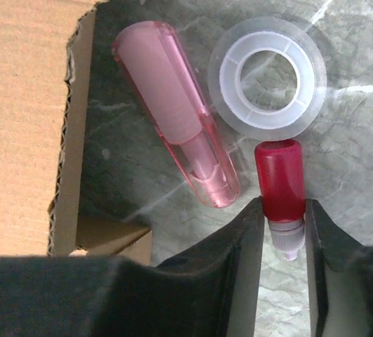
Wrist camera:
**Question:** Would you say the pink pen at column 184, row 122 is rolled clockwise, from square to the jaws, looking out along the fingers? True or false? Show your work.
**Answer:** Ends: upper column 133, row 24; lower column 228, row 205
Axis, lower to upper (right, down, forward): x=-0.46, y=-0.86, z=-0.23
Fingers: x=0.23, y=-0.77, z=0.60
Result: false

